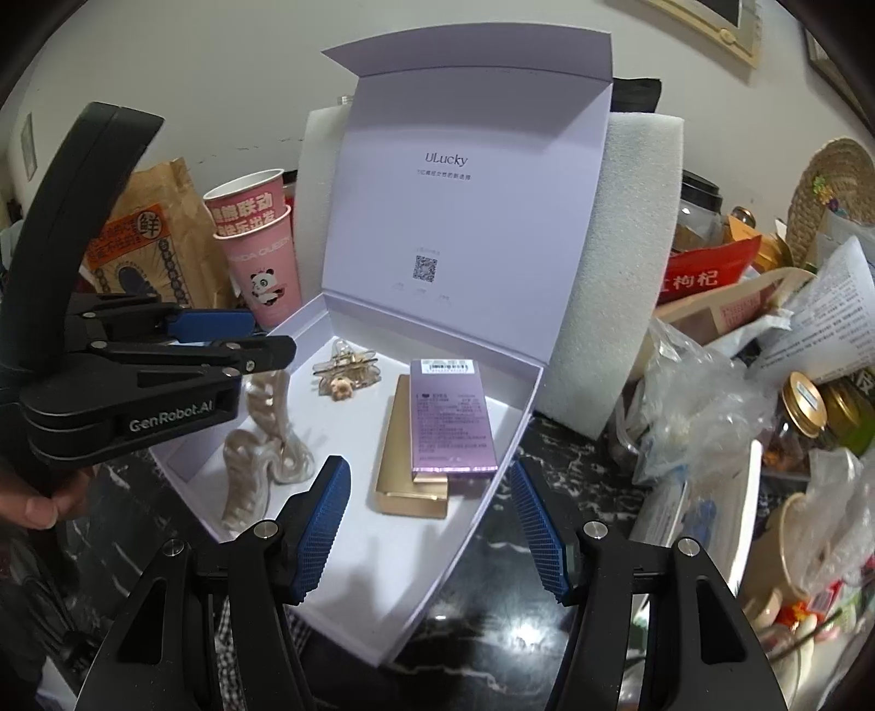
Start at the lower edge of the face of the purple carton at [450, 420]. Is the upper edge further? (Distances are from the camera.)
Yes

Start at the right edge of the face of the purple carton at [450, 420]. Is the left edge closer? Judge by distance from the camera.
Yes

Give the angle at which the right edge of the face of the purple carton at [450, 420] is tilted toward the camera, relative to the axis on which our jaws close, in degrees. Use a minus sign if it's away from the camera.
-4

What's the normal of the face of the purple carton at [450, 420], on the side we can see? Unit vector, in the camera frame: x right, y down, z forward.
x=0.09, y=-0.72, z=-0.69

